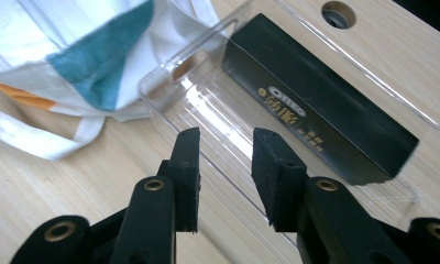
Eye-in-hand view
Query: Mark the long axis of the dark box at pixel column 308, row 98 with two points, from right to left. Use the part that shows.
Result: column 396, row 175 and column 233, row 34
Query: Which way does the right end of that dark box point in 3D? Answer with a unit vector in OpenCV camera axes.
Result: (0.71, 0.69, -0.13)
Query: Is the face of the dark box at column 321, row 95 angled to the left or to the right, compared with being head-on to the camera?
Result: right
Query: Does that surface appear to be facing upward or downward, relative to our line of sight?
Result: up
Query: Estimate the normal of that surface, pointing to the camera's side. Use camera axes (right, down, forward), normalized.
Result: (0.12, -0.29, -0.95)
